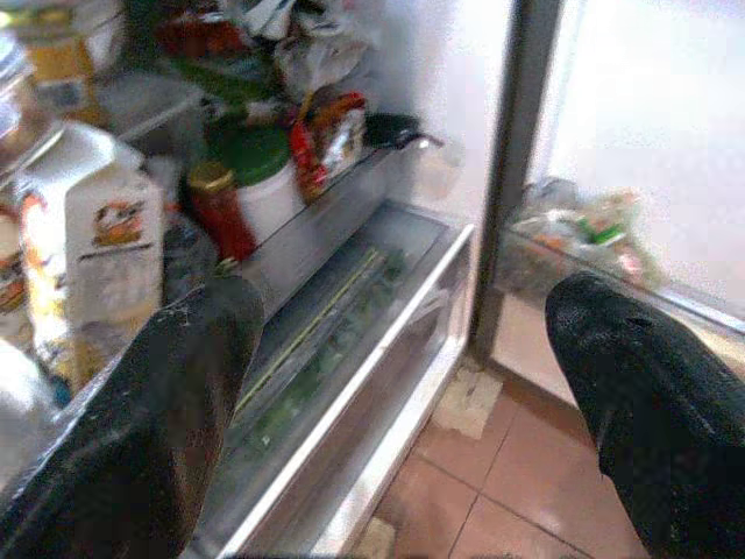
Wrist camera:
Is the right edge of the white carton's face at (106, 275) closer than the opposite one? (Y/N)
N
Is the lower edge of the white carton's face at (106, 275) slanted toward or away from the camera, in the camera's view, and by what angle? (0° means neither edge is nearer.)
away from the camera by 25 deg
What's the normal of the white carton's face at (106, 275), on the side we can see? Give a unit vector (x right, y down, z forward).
[0.77, 0.39, -0.51]
